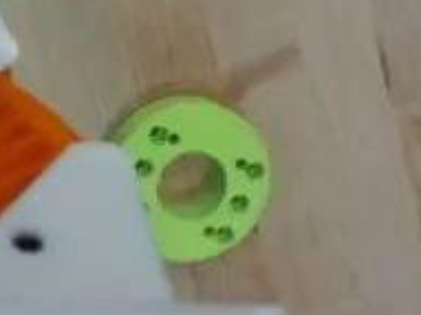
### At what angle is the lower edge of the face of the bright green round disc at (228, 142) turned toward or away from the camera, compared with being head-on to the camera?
Away from the camera by 19°.

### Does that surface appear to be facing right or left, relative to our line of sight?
Right.

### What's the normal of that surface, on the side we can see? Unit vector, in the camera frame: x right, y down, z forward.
(0.41, 0.31, -0.86)

